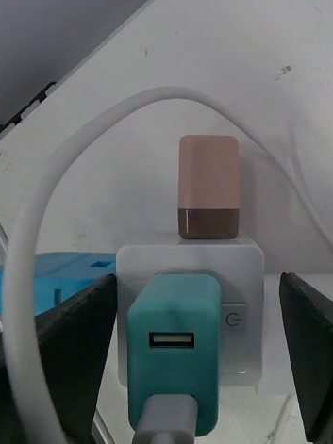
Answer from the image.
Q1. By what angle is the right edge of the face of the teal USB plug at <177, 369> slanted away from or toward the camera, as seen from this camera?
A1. Toward the camera by 2°.

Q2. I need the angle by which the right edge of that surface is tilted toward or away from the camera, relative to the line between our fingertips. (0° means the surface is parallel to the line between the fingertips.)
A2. Away from the camera by 4°.

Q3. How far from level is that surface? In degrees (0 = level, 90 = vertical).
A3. 25°.

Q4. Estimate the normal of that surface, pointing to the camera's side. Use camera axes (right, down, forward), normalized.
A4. (-0.06, -0.06, -1.00)

